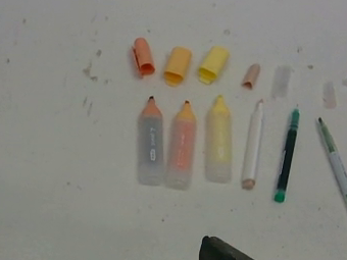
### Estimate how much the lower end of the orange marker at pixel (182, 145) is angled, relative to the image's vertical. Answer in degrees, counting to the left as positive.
6

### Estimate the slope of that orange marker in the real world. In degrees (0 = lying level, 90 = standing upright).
1°

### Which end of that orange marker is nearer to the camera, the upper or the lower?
lower

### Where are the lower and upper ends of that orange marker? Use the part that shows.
(178, 188) and (187, 101)

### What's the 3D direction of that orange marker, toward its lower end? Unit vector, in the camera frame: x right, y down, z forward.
[-0.09, 0.86, -0.51]

